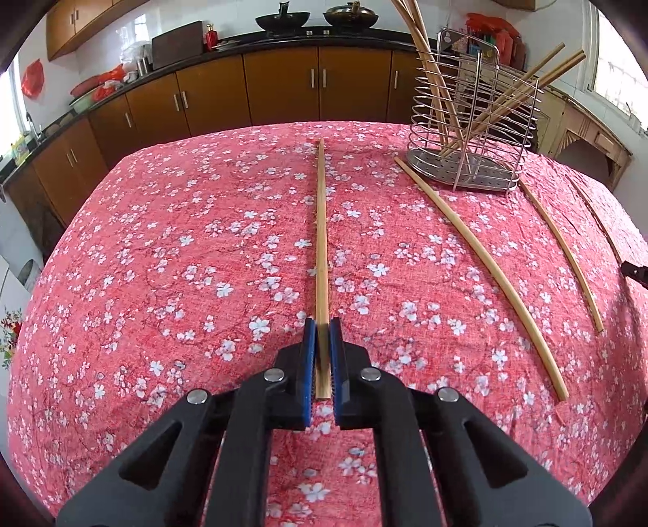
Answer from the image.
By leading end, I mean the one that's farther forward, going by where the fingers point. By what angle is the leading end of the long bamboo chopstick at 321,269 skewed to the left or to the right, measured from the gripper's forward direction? 0 deg
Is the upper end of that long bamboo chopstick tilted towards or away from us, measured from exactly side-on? away from us
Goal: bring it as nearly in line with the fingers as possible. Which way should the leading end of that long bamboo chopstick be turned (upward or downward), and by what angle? turn it downward by 37 deg
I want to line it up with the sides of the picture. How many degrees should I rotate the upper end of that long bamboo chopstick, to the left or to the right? 0 deg
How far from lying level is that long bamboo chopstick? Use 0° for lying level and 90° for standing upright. 0 deg
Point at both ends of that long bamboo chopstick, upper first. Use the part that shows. 321,138 and 323,399
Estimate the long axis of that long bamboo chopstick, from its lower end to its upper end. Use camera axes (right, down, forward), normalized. [-0.01, -0.79, 0.62]
